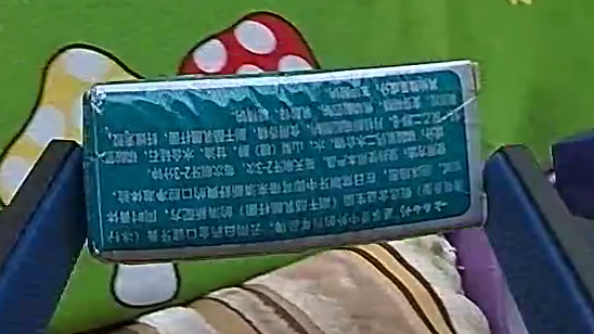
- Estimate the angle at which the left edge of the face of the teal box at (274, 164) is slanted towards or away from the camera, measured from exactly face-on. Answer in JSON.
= {"direction": "towards", "degrees": 6}
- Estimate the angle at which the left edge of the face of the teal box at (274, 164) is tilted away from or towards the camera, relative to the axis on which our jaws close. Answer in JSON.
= {"direction": "towards", "degrees": 6}
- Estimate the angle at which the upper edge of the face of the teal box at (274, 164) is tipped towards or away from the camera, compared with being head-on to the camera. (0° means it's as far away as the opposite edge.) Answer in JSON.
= {"direction": "away", "degrees": 1}
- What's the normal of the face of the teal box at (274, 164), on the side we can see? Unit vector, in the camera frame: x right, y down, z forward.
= (0.14, -0.01, -0.99)
